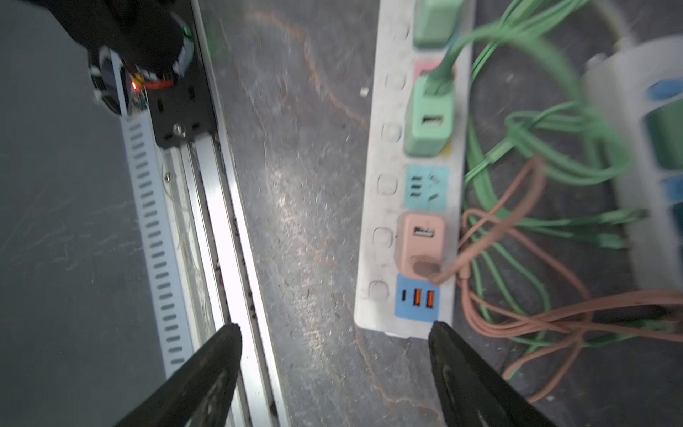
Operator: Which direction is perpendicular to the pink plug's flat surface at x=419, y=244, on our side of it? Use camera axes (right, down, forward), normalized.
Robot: (-0.10, -0.01, -0.99)
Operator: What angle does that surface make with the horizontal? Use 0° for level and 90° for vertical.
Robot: 2°
